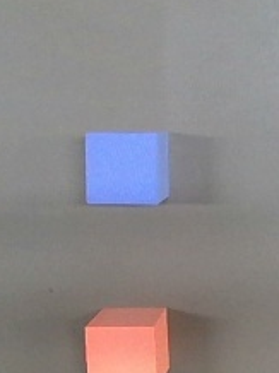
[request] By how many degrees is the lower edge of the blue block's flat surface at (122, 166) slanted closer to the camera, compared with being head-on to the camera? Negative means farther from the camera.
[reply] -4
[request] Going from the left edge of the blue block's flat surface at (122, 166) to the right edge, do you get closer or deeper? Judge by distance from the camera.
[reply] closer
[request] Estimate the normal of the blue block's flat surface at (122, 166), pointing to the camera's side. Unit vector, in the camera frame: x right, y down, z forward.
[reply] x=-0.24, y=0.10, z=-0.97
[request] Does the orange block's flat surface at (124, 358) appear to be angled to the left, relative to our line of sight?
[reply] yes
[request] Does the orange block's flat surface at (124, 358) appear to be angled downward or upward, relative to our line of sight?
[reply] down
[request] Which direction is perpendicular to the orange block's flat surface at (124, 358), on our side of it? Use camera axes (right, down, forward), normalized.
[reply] x=-0.21, y=0.08, z=-0.97
